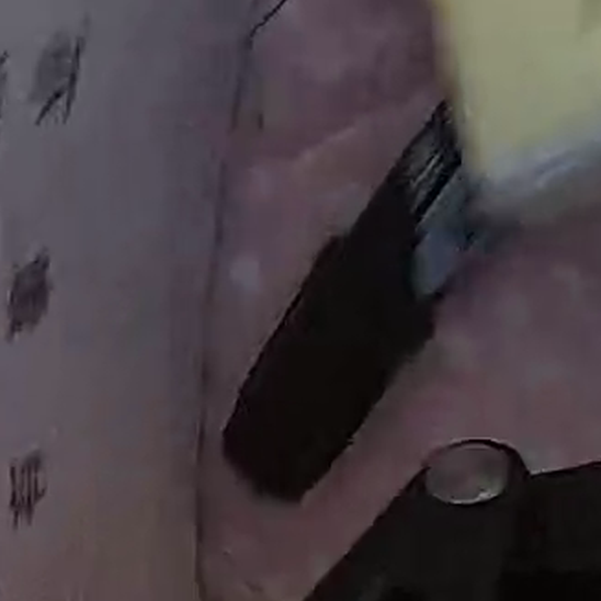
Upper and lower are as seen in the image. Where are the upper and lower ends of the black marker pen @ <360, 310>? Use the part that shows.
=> <475, 130> and <257, 494>
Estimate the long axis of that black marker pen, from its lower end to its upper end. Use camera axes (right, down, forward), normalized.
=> x=0.47, y=-0.70, z=-0.54
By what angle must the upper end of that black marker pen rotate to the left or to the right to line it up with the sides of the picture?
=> turn it to the left by 31°
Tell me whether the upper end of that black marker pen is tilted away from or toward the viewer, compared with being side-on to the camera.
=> toward the viewer
